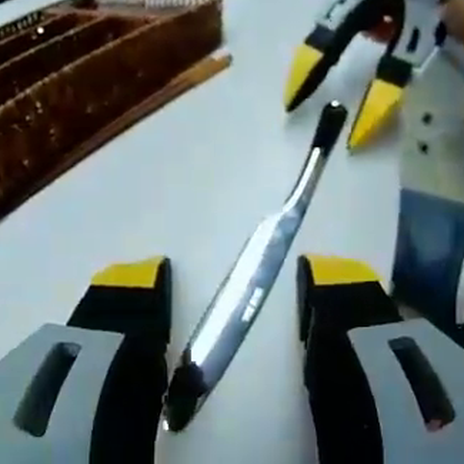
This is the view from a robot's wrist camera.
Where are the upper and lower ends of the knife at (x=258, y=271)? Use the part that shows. (x=339, y=103) and (x=154, y=422)
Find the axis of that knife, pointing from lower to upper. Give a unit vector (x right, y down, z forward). [0.48, -0.72, 0.50]
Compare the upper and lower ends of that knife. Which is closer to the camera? lower
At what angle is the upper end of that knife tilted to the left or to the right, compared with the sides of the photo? 30° right
